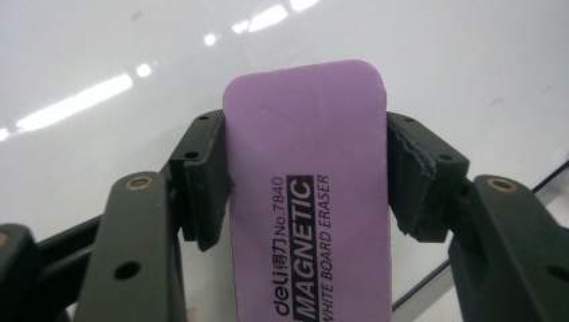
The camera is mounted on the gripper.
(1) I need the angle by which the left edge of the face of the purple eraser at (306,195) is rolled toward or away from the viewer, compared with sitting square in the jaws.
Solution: away by 14°
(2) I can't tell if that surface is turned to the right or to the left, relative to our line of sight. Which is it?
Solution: left
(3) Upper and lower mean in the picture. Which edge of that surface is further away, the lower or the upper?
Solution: lower
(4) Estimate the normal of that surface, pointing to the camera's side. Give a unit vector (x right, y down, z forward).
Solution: (-0.25, 0.07, -0.97)
